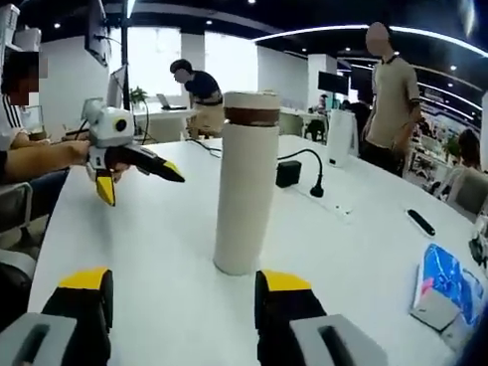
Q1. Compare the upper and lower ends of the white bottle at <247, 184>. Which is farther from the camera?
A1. lower

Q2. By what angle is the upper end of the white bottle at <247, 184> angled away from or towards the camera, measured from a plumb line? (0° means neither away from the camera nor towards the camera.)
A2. away by 1°

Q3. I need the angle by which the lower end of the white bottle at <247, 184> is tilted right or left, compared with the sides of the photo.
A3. left by 6°

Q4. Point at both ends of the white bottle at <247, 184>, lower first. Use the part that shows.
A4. <233, 274> and <252, 93>

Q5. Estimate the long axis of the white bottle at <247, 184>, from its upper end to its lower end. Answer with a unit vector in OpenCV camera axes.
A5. [-0.09, 0.91, 0.40]

